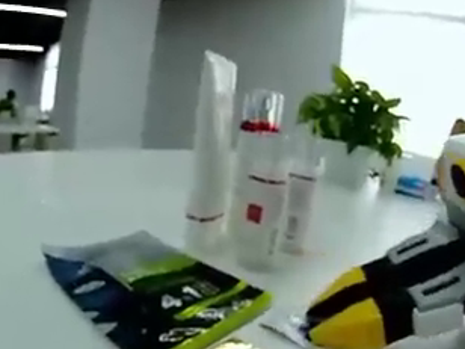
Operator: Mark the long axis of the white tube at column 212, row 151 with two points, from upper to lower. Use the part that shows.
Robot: column 221, row 52 and column 203, row 249
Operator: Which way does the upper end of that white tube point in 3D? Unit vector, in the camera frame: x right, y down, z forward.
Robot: [0.11, -0.98, -0.15]
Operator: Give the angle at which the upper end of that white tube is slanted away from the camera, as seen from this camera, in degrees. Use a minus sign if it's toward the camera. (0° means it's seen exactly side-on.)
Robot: -5
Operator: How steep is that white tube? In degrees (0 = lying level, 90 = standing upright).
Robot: 88°
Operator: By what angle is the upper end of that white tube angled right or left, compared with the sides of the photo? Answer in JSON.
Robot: {"direction": "right", "degrees": 5}
